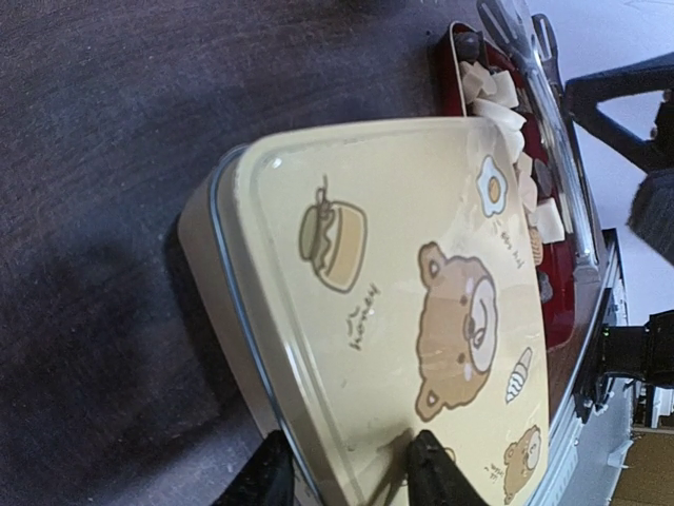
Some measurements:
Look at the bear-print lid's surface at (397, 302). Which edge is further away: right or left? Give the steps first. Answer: Normal (right, down, forward): x=0.57, y=-0.08, z=-0.82
Result: right
